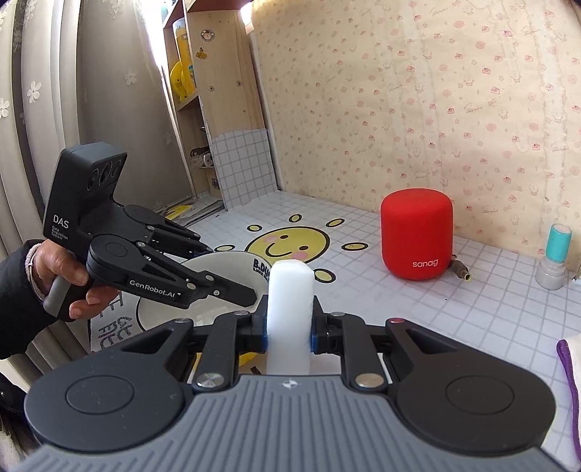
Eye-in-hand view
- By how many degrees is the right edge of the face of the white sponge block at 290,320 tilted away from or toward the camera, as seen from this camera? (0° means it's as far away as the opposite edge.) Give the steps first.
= Normal (right, down, forward): [-0.01, -0.13, -0.99]
Result: 0 degrees
